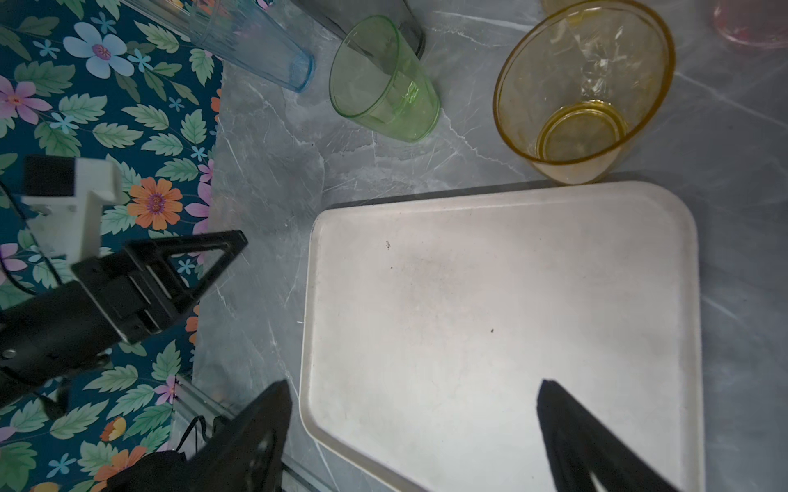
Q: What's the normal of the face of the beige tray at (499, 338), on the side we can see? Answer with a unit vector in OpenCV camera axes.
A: x=-0.60, y=-0.06, z=-0.79
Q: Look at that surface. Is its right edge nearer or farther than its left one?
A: Nearer.
